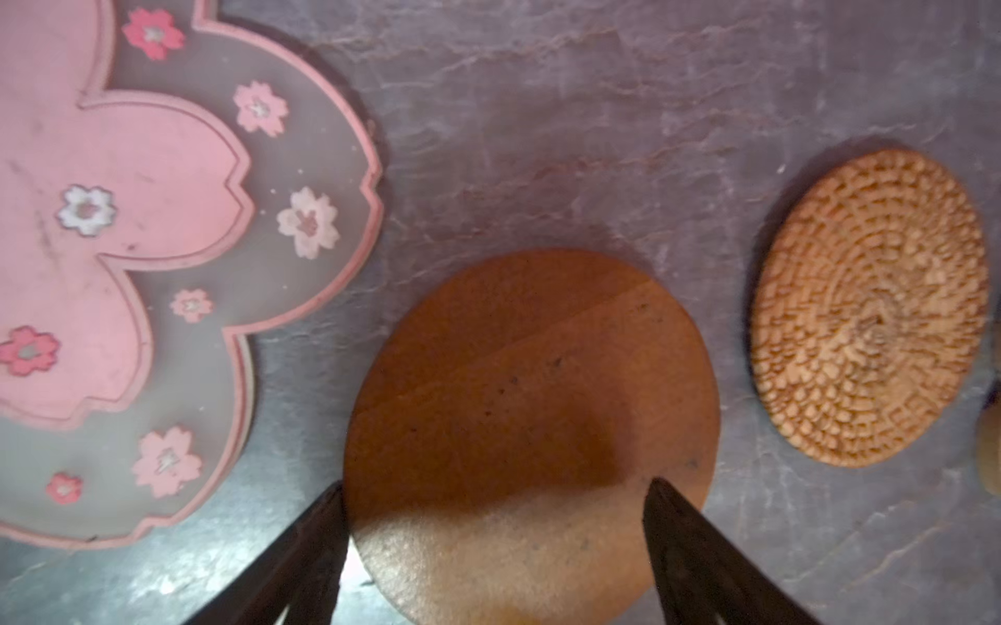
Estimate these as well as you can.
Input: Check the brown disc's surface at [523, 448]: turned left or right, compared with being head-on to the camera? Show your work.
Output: Normal (right, down, forward): x=0.21, y=0.08, z=-0.97
Result: Right.
